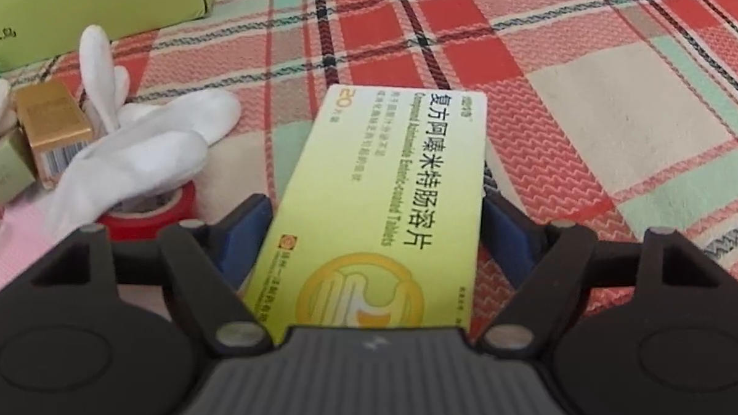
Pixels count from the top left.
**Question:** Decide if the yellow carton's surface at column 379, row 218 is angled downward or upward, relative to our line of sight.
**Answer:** Upward.

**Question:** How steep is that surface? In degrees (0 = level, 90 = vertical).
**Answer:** 3°.

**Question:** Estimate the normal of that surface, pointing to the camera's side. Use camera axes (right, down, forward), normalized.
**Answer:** (-0.08, -0.58, -0.81)

